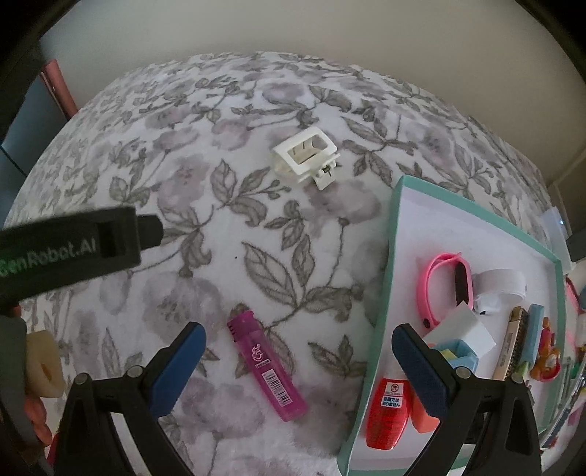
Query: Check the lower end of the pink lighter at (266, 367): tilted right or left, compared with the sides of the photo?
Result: Right
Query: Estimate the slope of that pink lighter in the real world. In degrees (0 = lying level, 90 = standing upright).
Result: 1 deg
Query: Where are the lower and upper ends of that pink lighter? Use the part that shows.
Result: (297, 418) and (238, 315)
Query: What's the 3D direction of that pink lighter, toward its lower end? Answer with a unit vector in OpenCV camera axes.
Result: [0.49, 0.78, -0.39]
